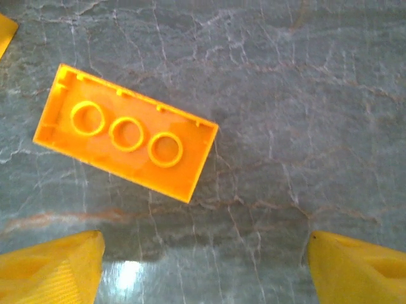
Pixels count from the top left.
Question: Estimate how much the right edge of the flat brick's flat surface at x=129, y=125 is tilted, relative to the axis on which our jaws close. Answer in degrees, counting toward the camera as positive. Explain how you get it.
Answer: Normal (right, down, forward): x=-0.05, y=0.05, z=-1.00
Line between the fingertips: x=1.00, y=0.00, z=-0.01
Result: 2

